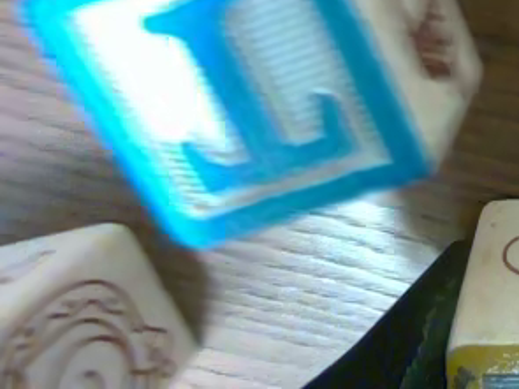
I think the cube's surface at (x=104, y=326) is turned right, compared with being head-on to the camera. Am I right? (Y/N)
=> Y
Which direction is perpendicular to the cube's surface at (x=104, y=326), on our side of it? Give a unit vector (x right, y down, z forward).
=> (0.79, -0.16, -0.59)
